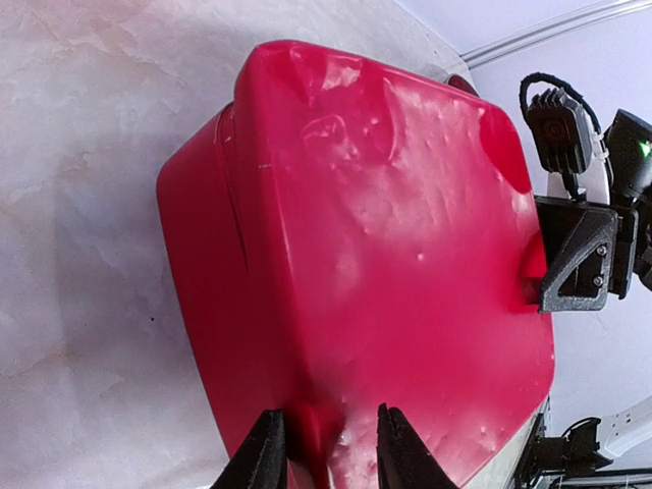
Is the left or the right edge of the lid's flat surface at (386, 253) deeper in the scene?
the right edge
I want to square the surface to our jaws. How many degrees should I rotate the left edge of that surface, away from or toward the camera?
turn it 37 degrees away from the camera
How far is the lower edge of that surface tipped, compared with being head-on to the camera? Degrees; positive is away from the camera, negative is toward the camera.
-10
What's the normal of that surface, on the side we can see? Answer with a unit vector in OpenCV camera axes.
x=0.59, y=-0.14, z=-0.80
